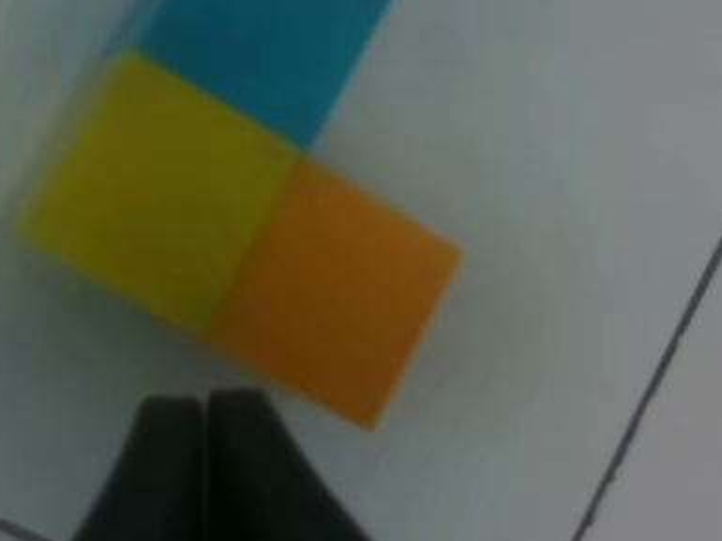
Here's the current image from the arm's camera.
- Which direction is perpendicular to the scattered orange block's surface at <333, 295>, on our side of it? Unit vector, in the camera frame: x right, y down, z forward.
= [0.46, 0.15, -0.88]
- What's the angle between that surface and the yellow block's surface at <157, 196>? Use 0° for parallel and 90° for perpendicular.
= 4°
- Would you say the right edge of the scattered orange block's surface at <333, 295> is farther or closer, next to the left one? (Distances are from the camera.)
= Farther
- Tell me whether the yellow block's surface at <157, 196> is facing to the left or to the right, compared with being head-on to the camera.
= To the right
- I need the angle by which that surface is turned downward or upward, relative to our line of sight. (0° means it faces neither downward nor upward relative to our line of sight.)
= Downward by 2°
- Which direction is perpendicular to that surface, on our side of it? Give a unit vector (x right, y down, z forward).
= [0.44, 0.09, -0.89]
